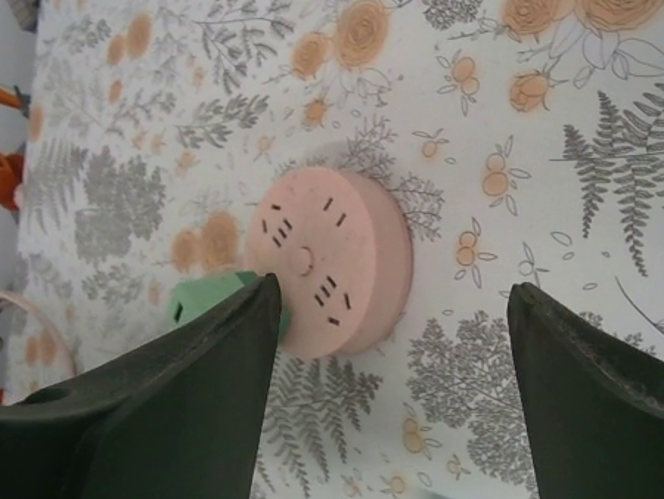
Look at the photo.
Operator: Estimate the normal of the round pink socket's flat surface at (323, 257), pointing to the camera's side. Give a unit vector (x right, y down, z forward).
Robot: [-0.70, -0.05, -0.72]
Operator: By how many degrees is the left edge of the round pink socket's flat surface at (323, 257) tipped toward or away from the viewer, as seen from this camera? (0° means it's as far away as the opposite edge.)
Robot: 45° away
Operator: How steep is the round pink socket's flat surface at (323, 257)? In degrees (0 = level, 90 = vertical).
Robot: 0°
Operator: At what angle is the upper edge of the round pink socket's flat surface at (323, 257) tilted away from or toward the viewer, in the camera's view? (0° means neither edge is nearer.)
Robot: 3° away
